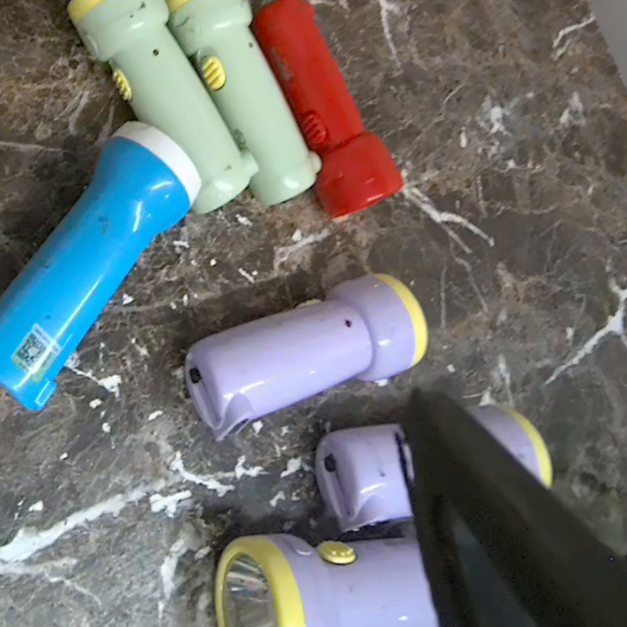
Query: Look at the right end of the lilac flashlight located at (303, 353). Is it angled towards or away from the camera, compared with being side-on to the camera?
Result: away from the camera
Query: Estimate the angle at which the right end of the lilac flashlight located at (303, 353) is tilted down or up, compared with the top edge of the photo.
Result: 22 degrees up
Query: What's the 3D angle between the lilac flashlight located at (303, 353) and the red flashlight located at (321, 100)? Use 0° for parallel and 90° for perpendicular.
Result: 83 degrees
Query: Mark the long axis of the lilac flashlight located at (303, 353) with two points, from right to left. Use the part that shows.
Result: (420, 307) and (190, 397)
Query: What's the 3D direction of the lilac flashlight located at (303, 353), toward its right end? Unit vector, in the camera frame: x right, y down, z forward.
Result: x=0.75, y=-0.28, z=0.59
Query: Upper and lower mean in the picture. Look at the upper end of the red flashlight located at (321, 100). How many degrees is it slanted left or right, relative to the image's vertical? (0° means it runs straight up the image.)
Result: 26 degrees left
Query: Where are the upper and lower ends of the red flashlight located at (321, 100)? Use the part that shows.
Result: (273, 1) and (371, 204)
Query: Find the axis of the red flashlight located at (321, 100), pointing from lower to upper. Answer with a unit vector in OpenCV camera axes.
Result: x=-0.40, y=-0.91, z=-0.12
